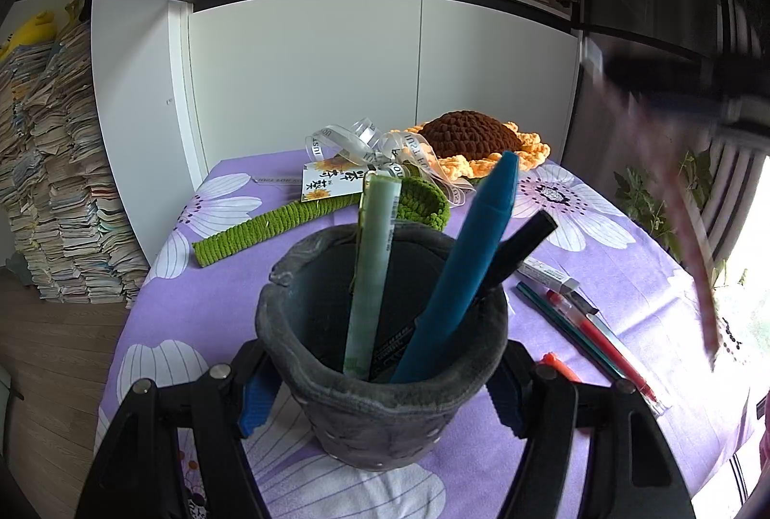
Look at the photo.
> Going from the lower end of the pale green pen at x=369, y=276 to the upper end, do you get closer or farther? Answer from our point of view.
Closer.
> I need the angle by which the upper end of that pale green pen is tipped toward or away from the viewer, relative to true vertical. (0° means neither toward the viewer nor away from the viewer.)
26° away.
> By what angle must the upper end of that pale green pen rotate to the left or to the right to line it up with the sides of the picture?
Turn it 7° left.
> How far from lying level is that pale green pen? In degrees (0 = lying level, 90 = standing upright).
63°.
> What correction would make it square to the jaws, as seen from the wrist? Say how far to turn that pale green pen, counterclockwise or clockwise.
Turn it 8° CCW.
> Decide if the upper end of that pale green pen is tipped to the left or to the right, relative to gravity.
Right.
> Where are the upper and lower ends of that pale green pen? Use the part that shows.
x=384, y=173 and x=356, y=379
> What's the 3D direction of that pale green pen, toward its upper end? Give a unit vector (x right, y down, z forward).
(0.14, -0.96, -0.23)
